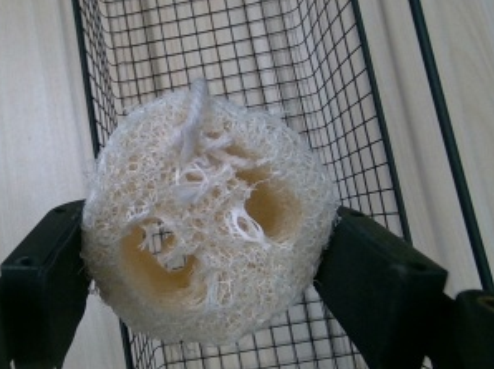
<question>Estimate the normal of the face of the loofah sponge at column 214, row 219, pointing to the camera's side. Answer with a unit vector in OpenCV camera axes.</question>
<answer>[0.26, -0.02, -0.97]</answer>
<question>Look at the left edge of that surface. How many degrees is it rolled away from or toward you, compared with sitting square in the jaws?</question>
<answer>Toward me by 2 degrees</answer>
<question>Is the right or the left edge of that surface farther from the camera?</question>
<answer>The right edge</answer>
